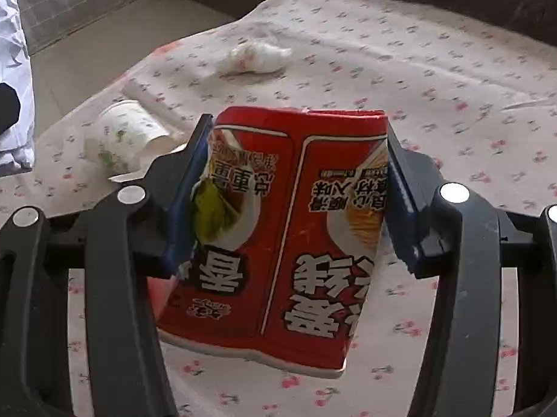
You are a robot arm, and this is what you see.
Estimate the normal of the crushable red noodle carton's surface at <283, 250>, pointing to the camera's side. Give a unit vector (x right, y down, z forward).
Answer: x=-0.03, y=0.24, z=-0.97
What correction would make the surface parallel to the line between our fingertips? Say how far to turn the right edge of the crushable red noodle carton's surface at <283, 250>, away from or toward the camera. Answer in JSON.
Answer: {"turn": "toward", "degrees": 1}
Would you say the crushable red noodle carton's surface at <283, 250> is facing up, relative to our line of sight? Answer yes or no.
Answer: No
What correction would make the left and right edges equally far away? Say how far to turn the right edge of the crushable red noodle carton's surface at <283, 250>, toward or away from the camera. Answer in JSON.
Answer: {"turn": "away", "degrees": 1}
